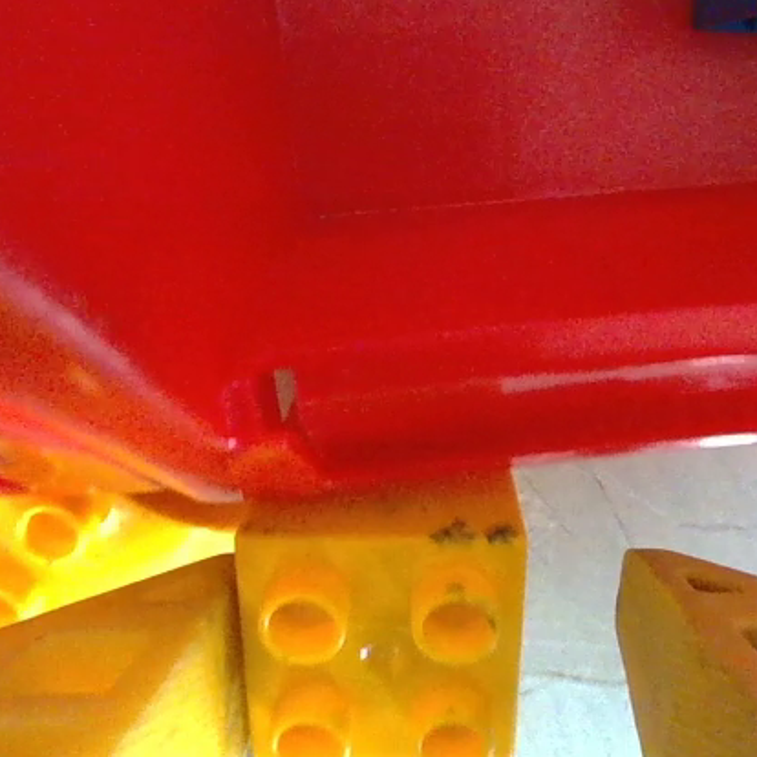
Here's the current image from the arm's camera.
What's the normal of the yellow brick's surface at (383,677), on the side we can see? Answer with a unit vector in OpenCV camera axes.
x=-0.02, y=0.30, z=-0.95

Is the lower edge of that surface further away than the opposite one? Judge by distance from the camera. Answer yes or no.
Yes.

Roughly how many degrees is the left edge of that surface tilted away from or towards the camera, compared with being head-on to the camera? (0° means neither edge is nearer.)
1 degree away.

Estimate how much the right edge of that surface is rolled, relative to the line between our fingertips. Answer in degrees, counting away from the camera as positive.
3

